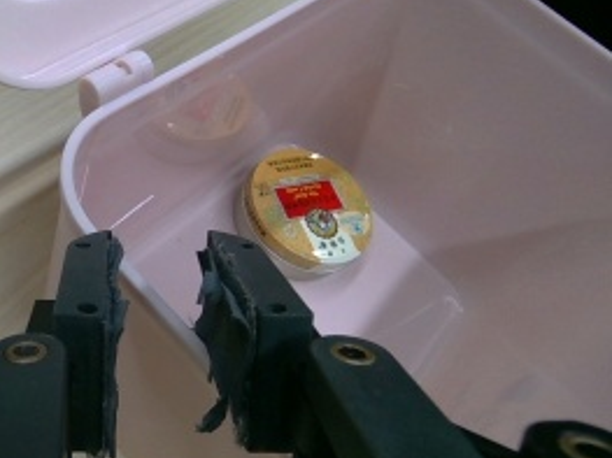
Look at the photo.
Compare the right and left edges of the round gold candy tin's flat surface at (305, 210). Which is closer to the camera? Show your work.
Normal (right, down, forward): (0.49, -0.45, -0.75)
Result: The left edge
